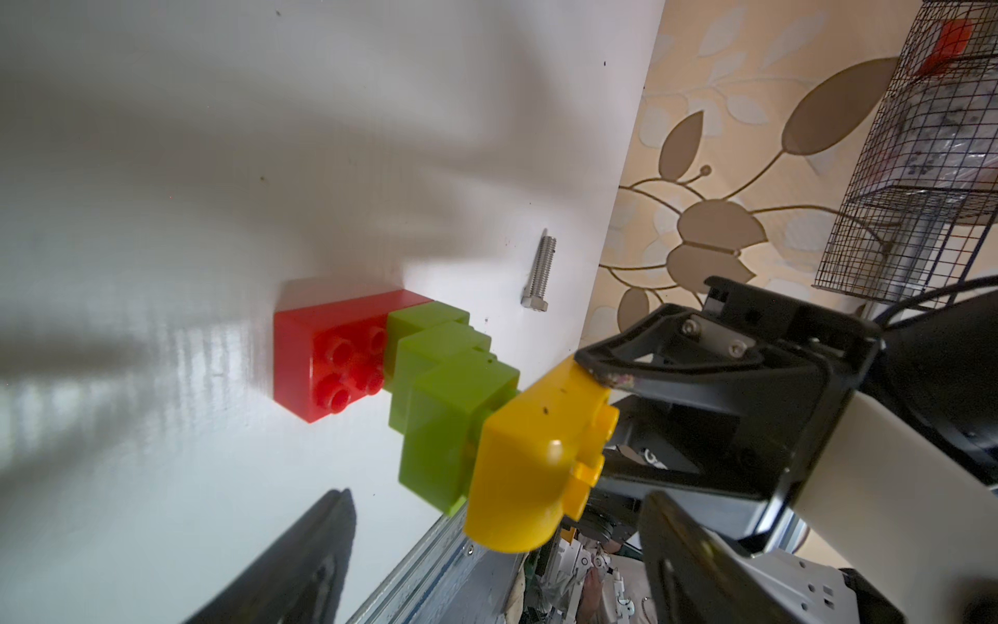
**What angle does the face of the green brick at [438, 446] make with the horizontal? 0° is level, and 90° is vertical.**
88°

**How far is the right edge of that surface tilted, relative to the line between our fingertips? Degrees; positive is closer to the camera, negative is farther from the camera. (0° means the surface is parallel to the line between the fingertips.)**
24

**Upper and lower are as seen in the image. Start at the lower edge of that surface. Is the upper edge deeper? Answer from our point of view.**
No

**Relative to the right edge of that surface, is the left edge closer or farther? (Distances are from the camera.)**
Farther

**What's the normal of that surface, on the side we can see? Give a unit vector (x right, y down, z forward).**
x=-0.40, y=0.08, z=-0.91

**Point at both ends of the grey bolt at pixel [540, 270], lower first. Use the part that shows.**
[530, 308] and [551, 230]

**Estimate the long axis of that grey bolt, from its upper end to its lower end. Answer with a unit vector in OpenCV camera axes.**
x=-0.28, y=0.96, z=-0.05

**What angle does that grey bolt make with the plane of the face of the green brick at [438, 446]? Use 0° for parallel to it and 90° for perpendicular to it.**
14°

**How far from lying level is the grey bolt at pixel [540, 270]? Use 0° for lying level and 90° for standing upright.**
3°

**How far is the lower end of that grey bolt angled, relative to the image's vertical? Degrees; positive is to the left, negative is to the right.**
15

